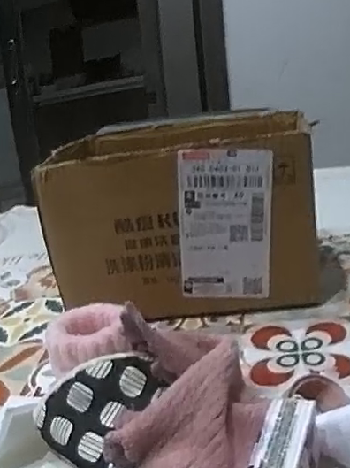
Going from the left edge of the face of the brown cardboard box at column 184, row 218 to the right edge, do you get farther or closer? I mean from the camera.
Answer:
closer
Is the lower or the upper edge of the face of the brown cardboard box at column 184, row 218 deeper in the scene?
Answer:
lower
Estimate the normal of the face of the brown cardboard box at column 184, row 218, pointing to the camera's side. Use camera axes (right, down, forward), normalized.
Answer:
x=-0.16, y=0.36, z=-0.92
